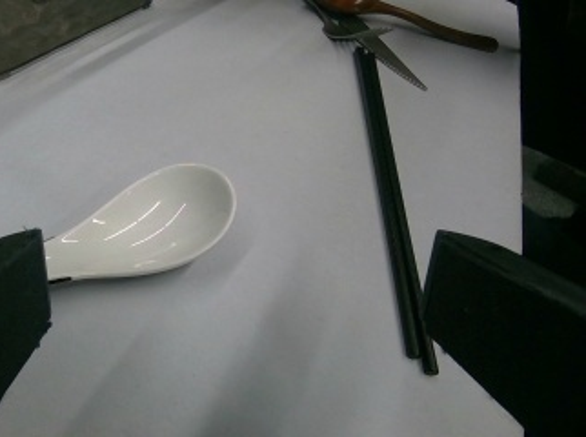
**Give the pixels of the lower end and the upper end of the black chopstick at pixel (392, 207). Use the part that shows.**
(422, 374) and (363, 46)

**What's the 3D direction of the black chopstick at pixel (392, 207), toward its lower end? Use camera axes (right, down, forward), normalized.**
(-0.03, 0.75, -0.66)

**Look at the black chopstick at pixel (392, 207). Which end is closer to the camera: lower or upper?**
lower

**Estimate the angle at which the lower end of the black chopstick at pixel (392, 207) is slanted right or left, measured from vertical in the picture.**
right by 10°

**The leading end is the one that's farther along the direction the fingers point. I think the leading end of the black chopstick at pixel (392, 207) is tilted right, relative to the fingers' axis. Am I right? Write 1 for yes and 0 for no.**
1

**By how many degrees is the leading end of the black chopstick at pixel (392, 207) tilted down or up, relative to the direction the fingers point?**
up by 32°

